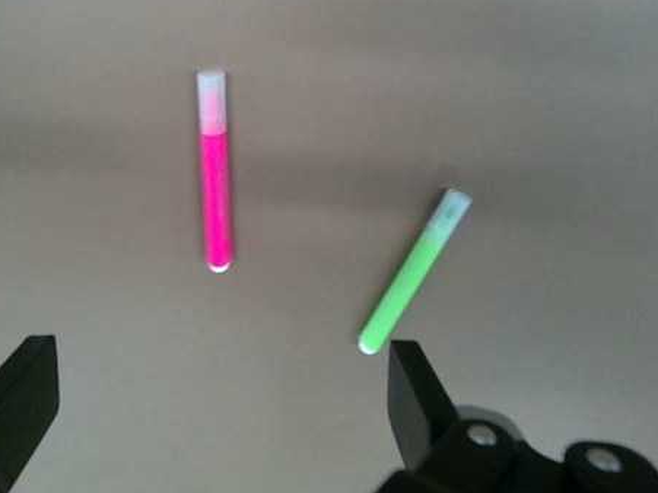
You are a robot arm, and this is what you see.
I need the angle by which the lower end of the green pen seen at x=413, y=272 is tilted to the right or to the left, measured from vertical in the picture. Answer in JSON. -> {"direction": "left", "degrees": 31}
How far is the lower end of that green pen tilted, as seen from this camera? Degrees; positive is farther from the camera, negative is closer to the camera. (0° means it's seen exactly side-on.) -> 26
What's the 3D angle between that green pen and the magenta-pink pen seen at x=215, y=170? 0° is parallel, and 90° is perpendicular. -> 23 degrees.
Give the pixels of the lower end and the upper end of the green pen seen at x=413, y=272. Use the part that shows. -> x=364, y=352 and x=461, y=192
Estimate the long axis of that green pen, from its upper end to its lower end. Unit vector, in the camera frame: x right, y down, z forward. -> [-0.42, 0.78, 0.46]
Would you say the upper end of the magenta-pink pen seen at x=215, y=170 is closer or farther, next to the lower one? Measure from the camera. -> Closer.
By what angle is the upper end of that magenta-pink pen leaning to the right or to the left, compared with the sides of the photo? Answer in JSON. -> {"direction": "left", "degrees": 3}
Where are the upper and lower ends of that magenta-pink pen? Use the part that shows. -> x=210, y=70 and x=220, y=272
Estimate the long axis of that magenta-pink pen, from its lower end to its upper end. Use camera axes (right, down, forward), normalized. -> [0.04, -0.85, -0.52]
